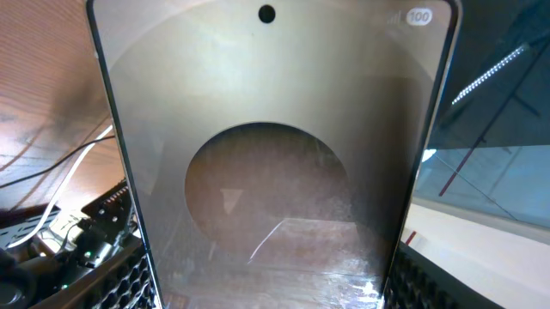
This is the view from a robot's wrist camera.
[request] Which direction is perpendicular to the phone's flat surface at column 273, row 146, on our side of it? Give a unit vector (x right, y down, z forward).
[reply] (-0.04, 0.40, -0.91)
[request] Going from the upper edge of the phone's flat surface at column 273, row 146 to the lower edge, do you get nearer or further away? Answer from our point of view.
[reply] further away
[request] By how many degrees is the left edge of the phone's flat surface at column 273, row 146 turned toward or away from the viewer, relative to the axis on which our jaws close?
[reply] 2° away from the viewer
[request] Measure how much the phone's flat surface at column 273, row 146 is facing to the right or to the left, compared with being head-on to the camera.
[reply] 3° to the left
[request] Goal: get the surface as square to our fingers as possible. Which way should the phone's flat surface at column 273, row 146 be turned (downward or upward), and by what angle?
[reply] turn it 2° downward
